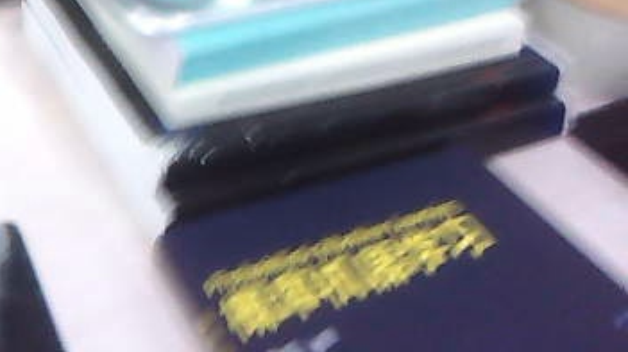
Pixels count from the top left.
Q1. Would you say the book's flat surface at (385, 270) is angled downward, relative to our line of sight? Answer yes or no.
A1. No

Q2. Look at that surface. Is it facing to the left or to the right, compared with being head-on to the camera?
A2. Right

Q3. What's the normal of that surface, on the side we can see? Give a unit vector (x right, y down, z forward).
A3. [0.24, -0.70, -0.67]

